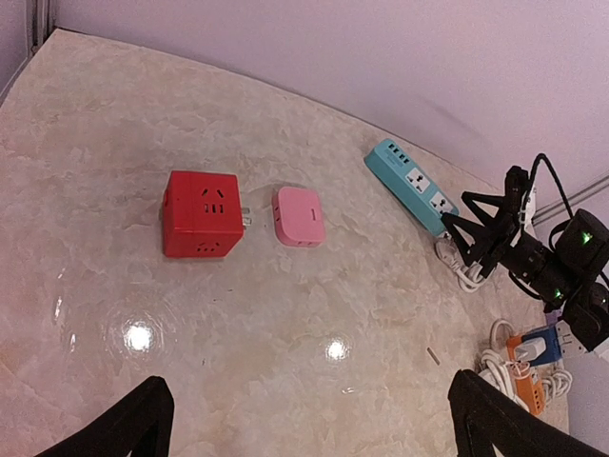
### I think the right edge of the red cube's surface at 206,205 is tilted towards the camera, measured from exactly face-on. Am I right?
No.

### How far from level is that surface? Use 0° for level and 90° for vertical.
0°.

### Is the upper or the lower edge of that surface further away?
The upper edge.

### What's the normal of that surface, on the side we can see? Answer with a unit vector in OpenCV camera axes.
[0.48, -0.40, -0.78]

